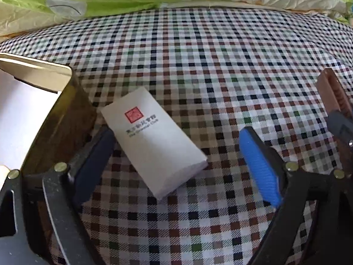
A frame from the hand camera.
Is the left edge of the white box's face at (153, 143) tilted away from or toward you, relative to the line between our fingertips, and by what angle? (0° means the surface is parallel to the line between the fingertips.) 1° away from me.
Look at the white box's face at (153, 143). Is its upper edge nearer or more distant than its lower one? More distant.
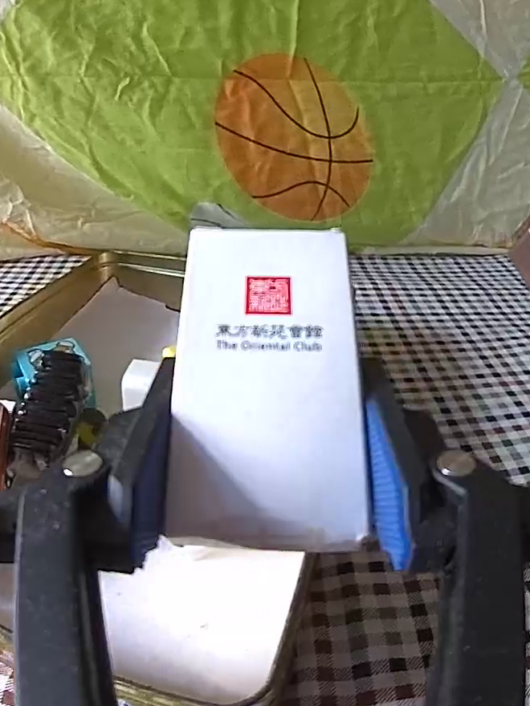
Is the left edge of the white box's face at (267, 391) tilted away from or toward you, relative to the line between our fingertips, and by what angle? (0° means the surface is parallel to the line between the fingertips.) 2° toward me.
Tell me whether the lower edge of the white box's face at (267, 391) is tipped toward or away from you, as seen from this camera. Toward me.
